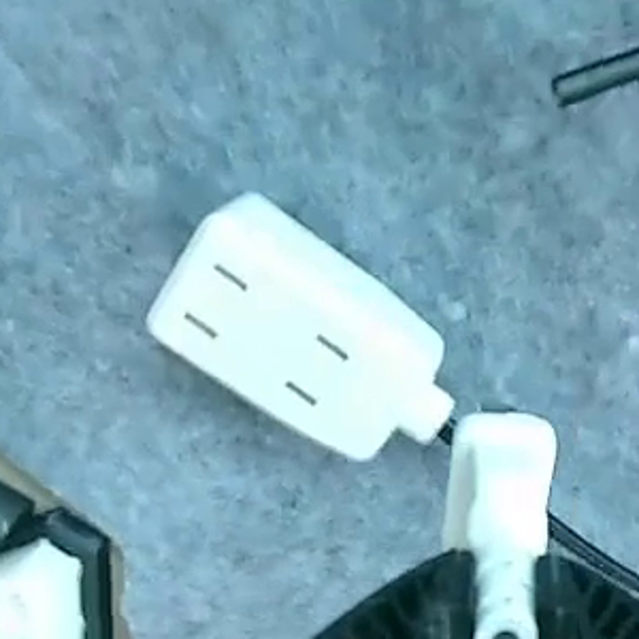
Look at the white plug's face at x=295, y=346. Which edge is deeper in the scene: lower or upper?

Lower.

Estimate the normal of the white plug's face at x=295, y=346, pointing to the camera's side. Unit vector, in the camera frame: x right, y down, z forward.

x=-0.24, y=0.32, z=-0.92

